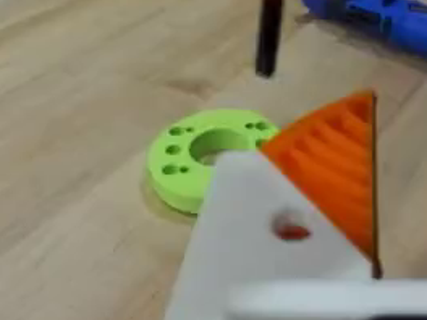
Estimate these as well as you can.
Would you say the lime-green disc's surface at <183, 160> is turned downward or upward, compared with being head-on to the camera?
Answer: up
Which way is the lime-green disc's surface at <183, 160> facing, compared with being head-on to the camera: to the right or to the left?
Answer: left
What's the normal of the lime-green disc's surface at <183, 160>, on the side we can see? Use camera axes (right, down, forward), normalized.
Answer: x=-0.11, y=-0.74, z=-0.67
